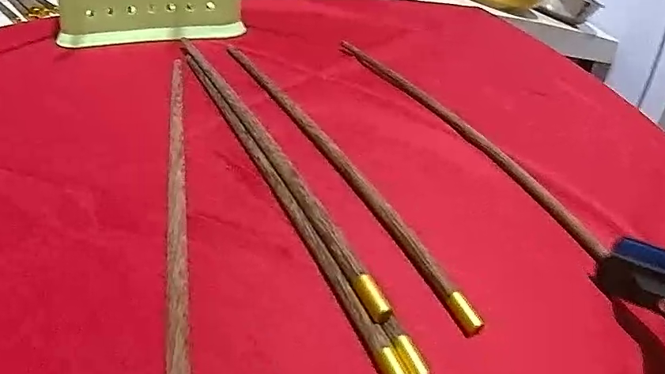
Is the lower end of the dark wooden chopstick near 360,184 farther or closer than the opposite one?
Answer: Closer
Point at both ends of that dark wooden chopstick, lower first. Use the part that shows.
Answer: 477,333 and 229,47
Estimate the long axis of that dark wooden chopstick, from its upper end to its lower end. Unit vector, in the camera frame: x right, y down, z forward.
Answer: (0.47, 0.58, -0.66)
